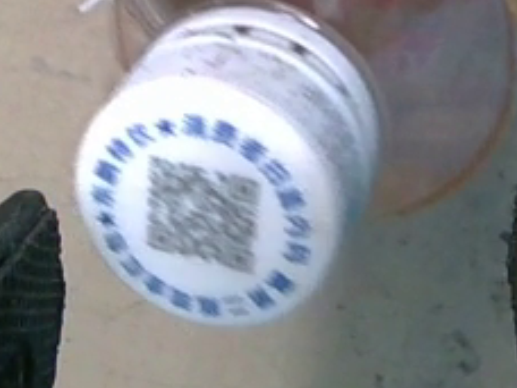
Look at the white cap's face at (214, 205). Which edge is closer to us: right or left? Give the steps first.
Normal (right, down, forward): x=-0.27, y=0.50, z=-0.82
Result: Right
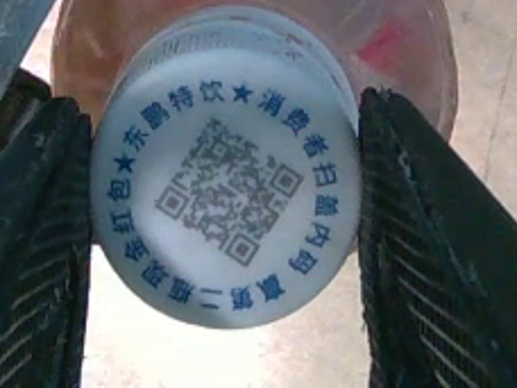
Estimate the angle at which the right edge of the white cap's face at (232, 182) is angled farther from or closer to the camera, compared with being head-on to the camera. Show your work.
Normal (right, down, forward): x=0.05, y=0.38, z=-0.92
Result: 1 deg farther
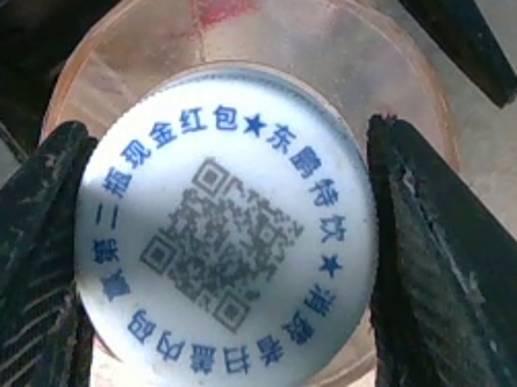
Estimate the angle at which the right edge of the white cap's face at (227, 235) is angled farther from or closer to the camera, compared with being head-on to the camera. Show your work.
Normal (right, down, forward): x=-0.08, y=0.19, z=-0.98
Result: 7 deg closer
